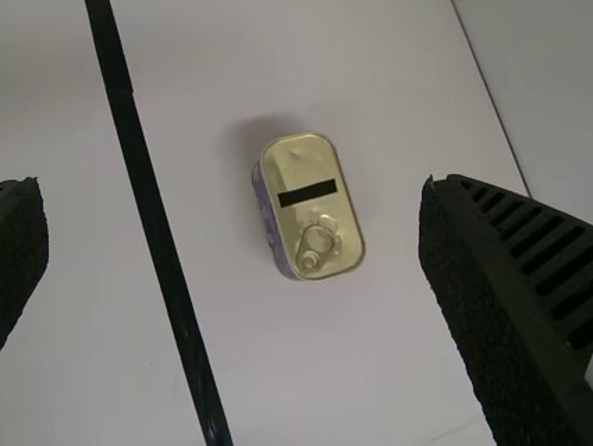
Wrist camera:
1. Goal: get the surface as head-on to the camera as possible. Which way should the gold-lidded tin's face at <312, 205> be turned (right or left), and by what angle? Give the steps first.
Normal (right, down, forward): (0.25, -0.12, -0.96)
Result: turn it 16 degrees left
